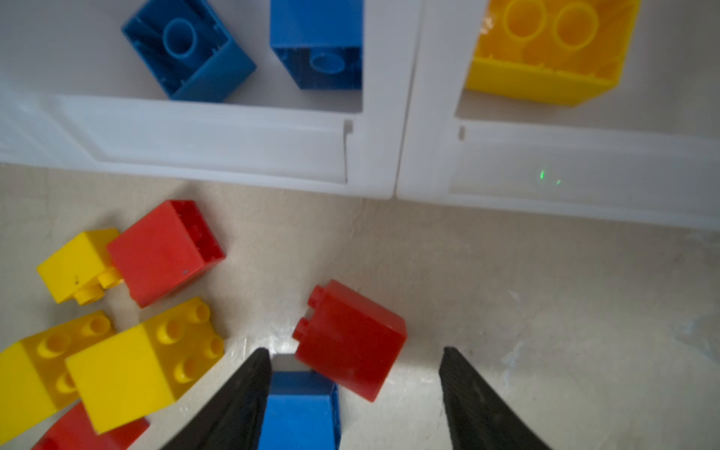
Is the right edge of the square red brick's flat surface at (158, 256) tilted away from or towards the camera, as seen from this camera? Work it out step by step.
Normal (right, down, forward): [-0.09, 0.08, -0.99]
Result: Towards.
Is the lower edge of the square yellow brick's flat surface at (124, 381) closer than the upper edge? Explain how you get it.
Normal (right, down, forward): [-0.08, 0.08, -0.99]
Result: No.
